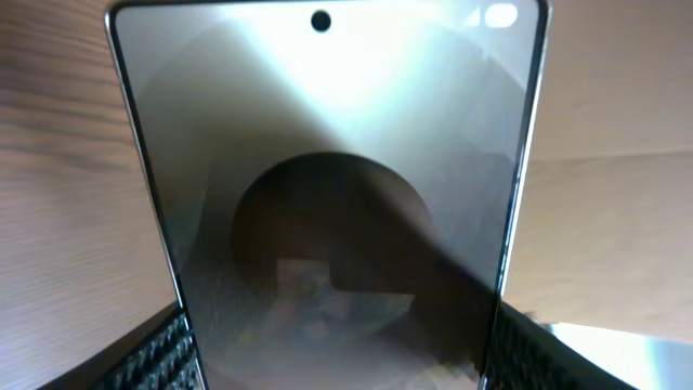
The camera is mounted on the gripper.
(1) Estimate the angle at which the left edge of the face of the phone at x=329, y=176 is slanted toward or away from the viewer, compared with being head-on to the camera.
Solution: 4° away from the viewer
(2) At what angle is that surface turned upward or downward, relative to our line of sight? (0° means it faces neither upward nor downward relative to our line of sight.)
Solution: 18° downward
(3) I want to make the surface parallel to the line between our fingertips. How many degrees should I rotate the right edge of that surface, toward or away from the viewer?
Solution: Turn it 1° away from the viewer
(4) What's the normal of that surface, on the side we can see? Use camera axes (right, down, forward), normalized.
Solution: [-0.02, 0.36, -0.93]
